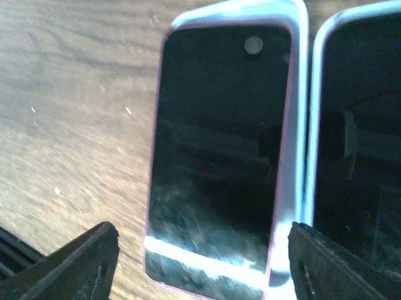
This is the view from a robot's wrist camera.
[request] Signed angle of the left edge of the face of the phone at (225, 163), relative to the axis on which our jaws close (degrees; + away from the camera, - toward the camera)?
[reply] 19
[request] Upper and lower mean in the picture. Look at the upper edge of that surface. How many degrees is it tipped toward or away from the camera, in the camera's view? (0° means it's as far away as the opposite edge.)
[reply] Toward by 3°
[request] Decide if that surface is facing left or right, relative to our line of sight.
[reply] Left
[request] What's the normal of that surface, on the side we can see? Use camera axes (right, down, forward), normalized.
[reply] x=-0.33, y=-0.01, z=-0.94
